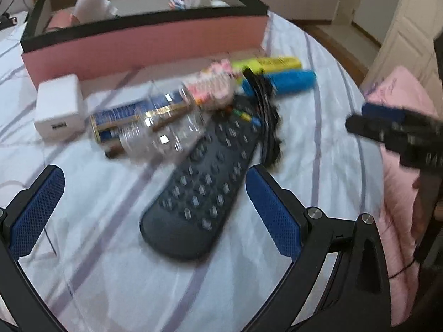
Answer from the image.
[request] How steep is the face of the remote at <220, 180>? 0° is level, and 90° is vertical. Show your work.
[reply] Normal (right, down, forward): [0.22, -0.51, -0.83]
Up: [0.25, -0.46, -0.85]
Result: 4°
